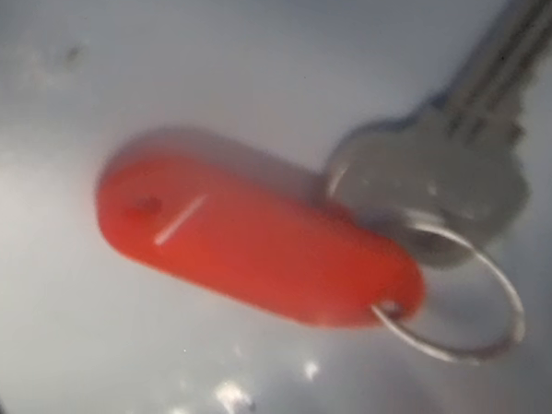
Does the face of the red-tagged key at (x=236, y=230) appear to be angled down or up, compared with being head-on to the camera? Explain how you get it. Normal (right, down, forward): x=0.34, y=0.66, z=-0.67
Result: down
